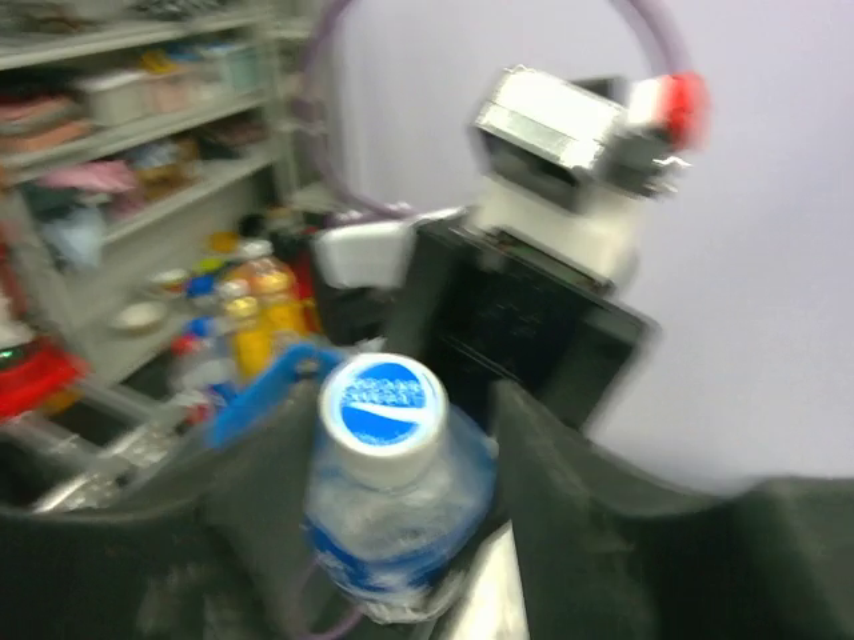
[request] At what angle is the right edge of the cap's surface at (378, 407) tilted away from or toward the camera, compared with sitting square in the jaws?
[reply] away by 2 degrees
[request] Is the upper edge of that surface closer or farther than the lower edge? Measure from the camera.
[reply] farther
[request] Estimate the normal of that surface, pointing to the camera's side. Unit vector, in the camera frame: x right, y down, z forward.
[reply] x=0.01, y=-0.56, z=-0.83
